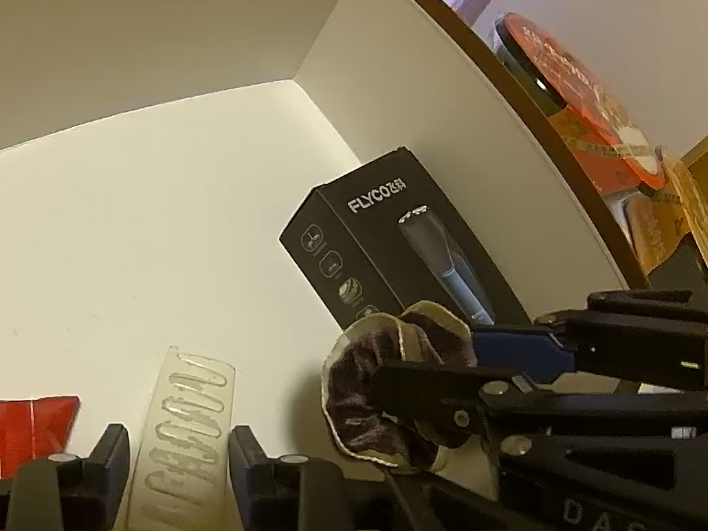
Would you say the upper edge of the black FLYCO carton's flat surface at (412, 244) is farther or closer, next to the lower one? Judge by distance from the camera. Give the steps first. Normal (right, down, forward): x=0.51, y=-0.45, z=-0.74
Result: Farther
